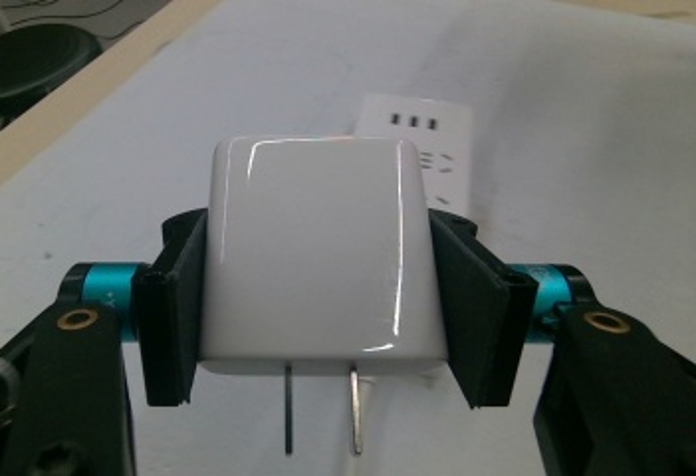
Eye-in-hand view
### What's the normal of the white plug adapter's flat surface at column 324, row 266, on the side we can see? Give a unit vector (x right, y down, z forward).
x=0.11, y=-0.41, z=-0.90

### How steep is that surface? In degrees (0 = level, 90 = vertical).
12°

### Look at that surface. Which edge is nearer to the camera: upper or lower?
lower

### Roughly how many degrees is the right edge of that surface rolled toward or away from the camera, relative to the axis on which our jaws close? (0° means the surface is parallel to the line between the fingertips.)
toward by 2°

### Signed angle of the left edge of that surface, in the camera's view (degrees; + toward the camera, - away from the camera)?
4

